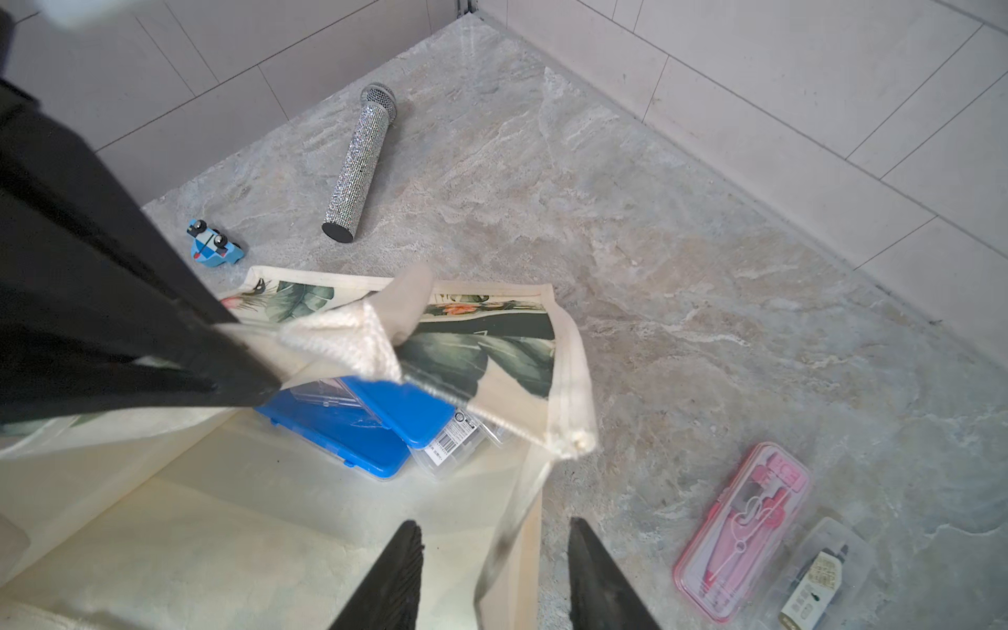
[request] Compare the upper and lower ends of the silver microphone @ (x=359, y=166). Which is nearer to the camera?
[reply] the lower end
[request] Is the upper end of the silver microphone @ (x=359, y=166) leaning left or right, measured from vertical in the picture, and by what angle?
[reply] right by 17 degrees
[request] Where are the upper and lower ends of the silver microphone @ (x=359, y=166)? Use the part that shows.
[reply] (x=384, y=85) and (x=336, y=241)
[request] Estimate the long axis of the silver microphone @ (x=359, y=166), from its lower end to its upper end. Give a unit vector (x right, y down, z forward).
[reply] (0.11, -0.91, 0.40)
